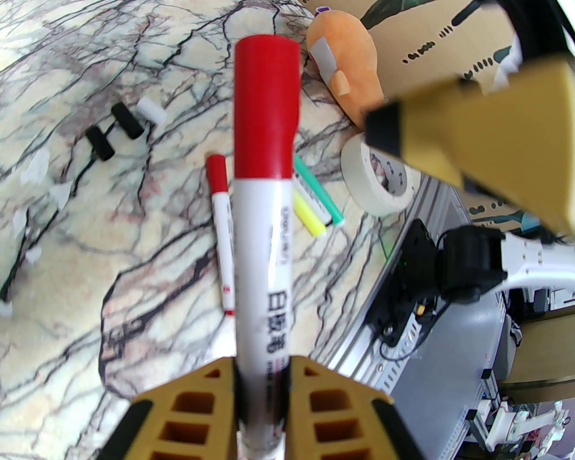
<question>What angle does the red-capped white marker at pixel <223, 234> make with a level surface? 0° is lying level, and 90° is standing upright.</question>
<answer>4°.</answer>
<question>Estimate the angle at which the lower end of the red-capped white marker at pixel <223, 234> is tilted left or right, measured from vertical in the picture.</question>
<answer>4° right.</answer>
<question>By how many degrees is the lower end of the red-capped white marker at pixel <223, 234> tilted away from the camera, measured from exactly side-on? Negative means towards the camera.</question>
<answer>-7</answer>
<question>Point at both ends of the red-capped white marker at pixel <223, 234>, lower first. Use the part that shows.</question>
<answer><230, 315> and <218, 153></answer>
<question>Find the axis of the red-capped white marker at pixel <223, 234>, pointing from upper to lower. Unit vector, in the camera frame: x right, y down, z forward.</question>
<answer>[0.10, 0.99, -0.11]</answer>
